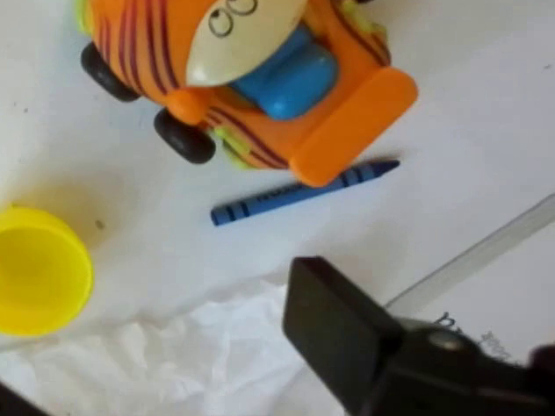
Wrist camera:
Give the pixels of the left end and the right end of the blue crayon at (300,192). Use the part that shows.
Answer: (210,217) and (400,164)
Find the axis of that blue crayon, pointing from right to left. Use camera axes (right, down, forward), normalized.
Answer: [-0.93, 0.29, -0.23]
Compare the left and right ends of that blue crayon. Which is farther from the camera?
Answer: The right end
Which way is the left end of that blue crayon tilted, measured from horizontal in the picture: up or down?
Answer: Down
